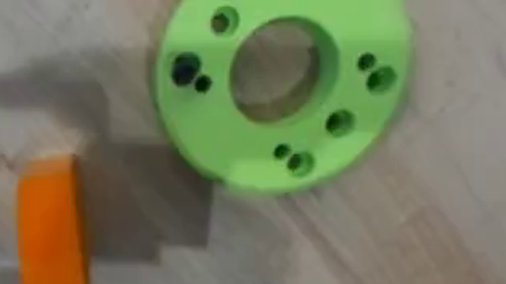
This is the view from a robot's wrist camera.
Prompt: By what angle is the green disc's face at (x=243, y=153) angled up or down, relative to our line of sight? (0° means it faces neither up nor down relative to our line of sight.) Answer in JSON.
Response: {"direction": "down", "degrees": 8}

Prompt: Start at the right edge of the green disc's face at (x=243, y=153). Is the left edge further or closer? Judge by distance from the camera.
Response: Closer

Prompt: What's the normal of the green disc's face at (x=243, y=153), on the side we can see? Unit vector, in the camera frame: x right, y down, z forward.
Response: x=0.25, y=0.11, z=-0.96

